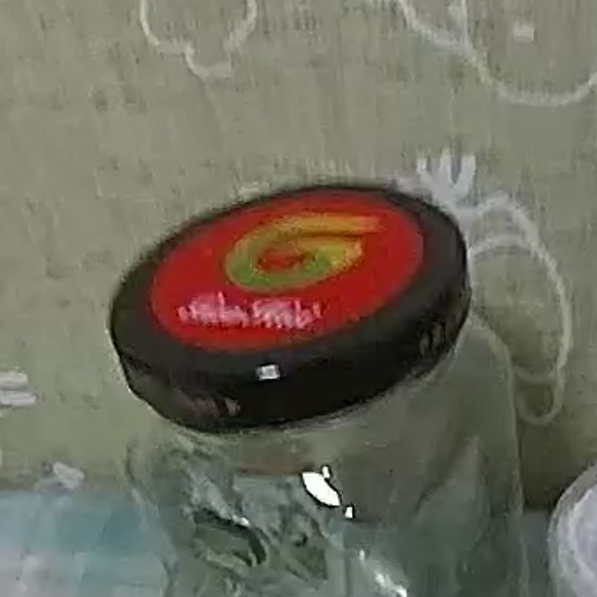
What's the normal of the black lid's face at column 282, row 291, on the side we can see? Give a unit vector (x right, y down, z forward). [-0.21, -0.81, -0.56]
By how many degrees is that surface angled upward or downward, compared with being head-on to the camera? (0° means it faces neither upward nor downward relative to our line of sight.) Up by 56 degrees
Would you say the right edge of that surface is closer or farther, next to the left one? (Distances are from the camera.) Closer
